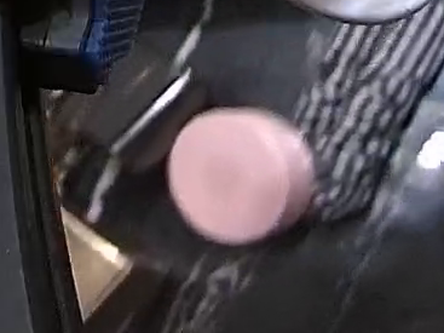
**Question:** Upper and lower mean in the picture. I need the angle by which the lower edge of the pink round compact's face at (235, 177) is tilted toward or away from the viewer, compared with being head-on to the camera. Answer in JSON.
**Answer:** {"direction": "away", "degrees": 5}

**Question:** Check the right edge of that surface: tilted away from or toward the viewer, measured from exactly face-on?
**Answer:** Toward

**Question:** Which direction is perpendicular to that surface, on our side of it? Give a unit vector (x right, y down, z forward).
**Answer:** [-0.58, 0.06, -0.81]

